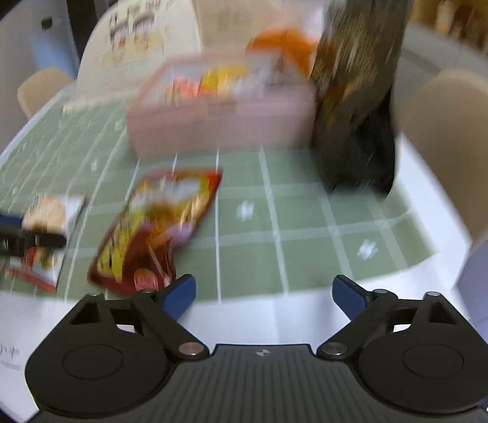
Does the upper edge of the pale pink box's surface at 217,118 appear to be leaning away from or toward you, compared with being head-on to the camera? toward me
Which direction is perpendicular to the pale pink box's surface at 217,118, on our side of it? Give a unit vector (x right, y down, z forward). (0.06, 0.73, -0.68)
